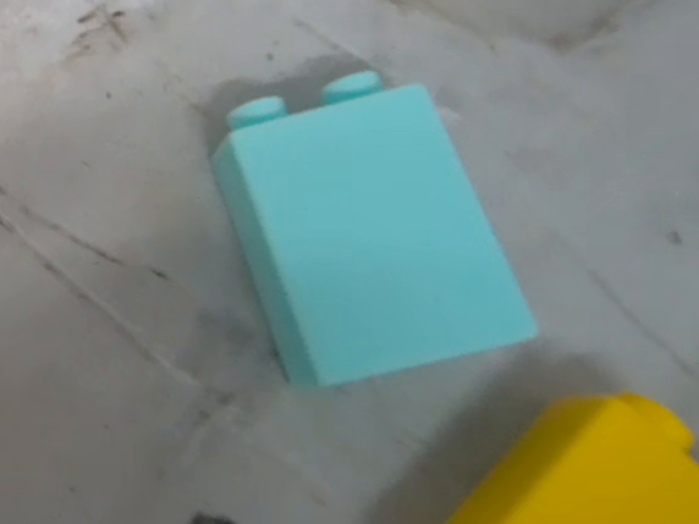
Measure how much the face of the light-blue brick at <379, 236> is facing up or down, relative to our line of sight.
Up by 12 degrees
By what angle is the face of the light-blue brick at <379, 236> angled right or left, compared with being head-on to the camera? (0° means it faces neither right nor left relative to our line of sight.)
Right by 20 degrees
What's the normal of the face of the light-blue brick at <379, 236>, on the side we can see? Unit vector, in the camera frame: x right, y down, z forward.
(0.31, -0.17, -0.93)
